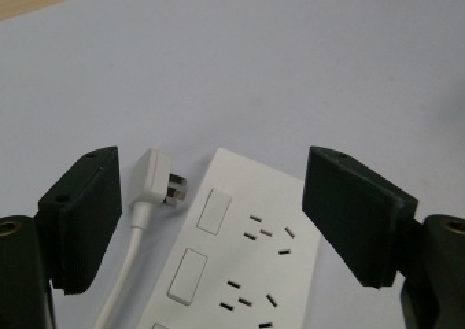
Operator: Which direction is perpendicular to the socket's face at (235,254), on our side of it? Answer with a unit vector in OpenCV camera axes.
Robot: [0.21, -0.48, -0.85]
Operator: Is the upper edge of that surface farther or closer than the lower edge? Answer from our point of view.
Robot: farther
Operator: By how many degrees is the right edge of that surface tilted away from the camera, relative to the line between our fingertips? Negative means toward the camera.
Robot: 6
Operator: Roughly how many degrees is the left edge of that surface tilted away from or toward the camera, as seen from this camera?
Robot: toward by 13 deg
